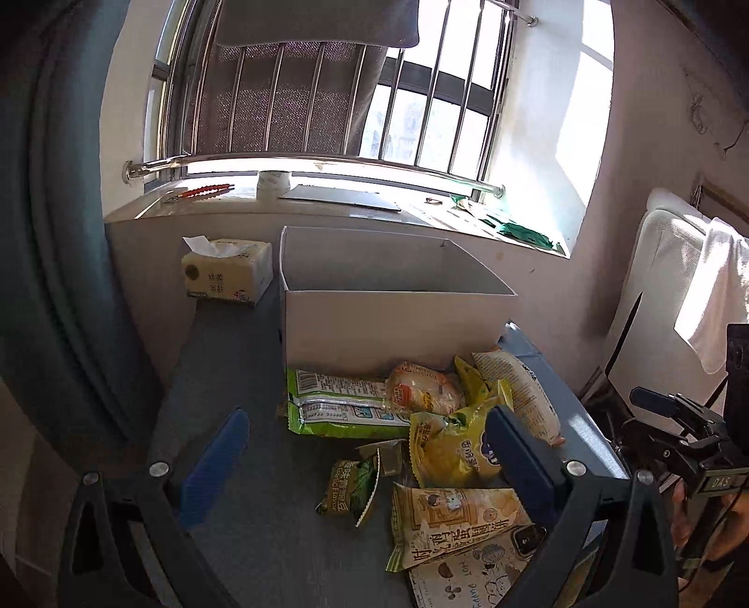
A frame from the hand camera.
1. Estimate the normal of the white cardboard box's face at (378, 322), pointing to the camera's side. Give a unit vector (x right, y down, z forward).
x=0.29, y=0.53, z=-0.80
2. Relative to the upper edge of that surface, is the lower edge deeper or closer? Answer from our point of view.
Deeper
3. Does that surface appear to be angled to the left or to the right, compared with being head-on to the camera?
To the right
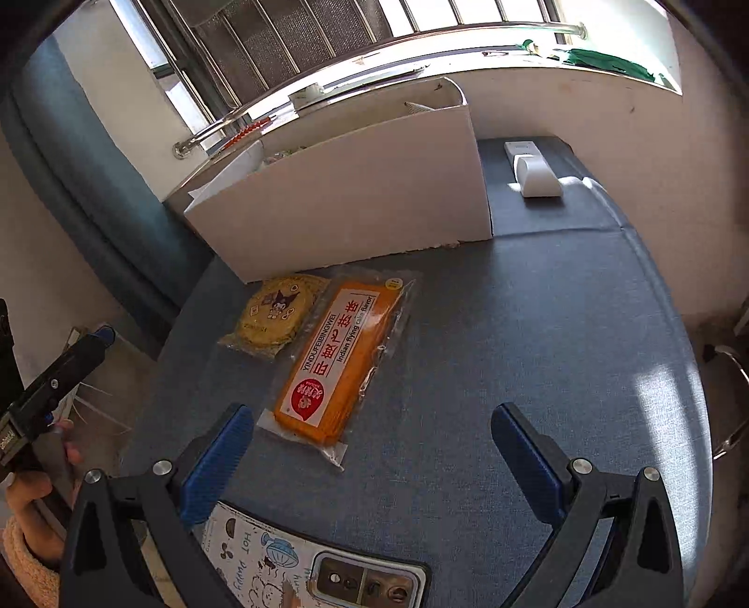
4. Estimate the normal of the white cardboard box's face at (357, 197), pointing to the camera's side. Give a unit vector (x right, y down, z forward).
x=-0.11, y=0.79, z=-0.61
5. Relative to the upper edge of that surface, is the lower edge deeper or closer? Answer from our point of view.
Deeper
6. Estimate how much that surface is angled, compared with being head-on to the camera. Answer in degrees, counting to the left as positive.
10
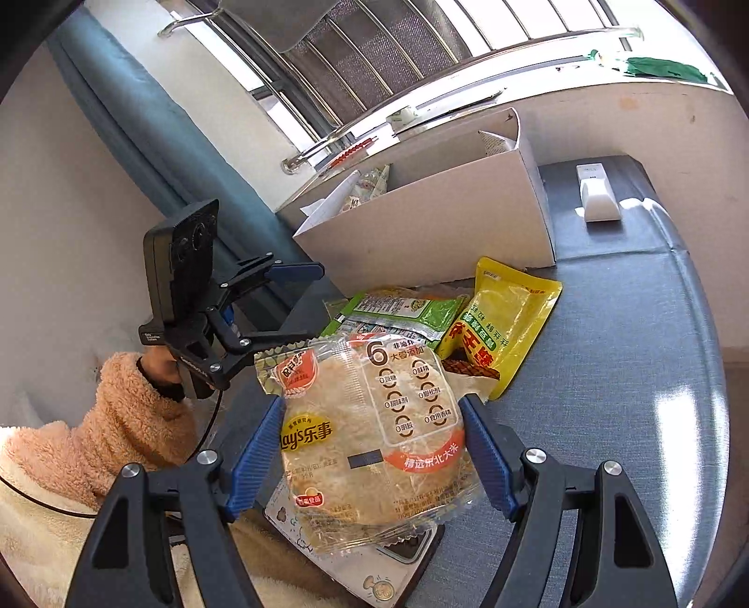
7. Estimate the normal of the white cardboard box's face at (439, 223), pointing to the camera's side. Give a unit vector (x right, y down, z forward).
x=-0.35, y=0.74, z=-0.57
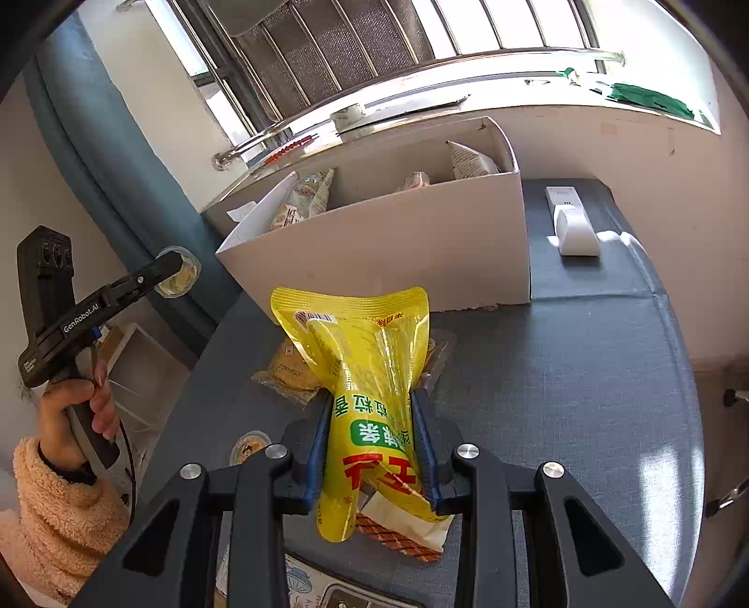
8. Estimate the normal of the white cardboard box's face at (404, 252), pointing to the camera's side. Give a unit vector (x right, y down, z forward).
x=-0.21, y=0.74, z=-0.64
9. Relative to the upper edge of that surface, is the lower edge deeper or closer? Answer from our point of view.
Deeper
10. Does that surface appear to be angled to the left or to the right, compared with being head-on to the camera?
To the left
